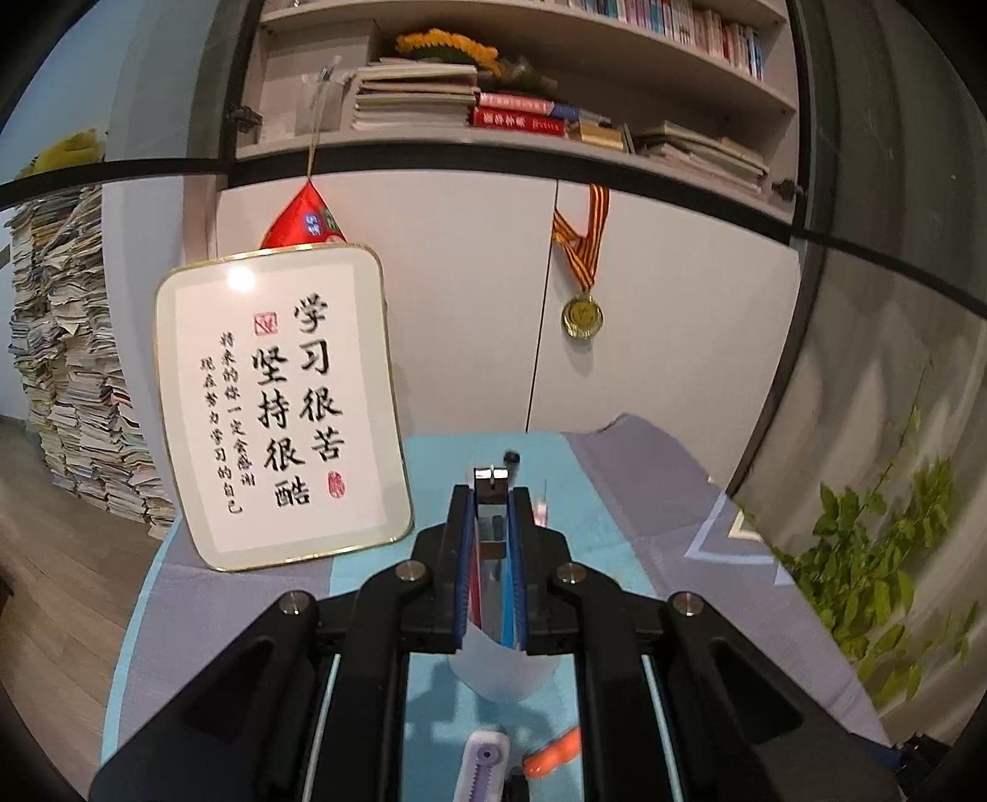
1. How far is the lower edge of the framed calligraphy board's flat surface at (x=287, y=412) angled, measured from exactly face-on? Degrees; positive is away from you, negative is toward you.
4
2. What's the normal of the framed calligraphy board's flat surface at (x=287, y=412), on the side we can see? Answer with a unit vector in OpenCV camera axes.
x=0.43, y=0.04, z=-0.90
